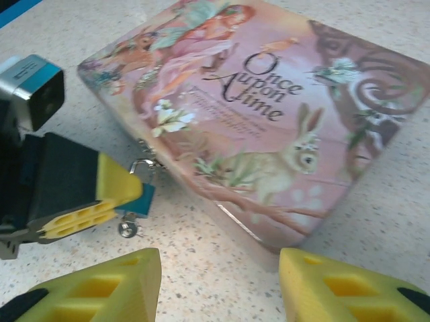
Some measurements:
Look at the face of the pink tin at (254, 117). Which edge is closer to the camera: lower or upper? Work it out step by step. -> Normal (right, down, forward): x=-0.15, y=-0.51, z=-0.85
Result: The lower edge
